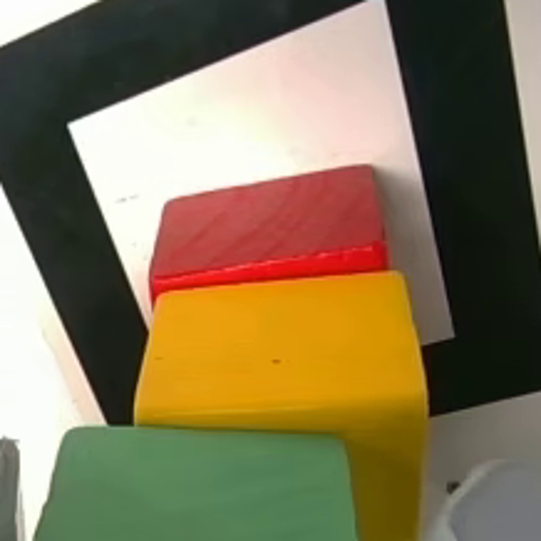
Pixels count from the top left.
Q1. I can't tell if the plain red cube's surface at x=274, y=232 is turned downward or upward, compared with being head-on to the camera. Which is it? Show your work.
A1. Normal (right, down, forward): (-0.14, -0.90, -0.42)
Result: Up.

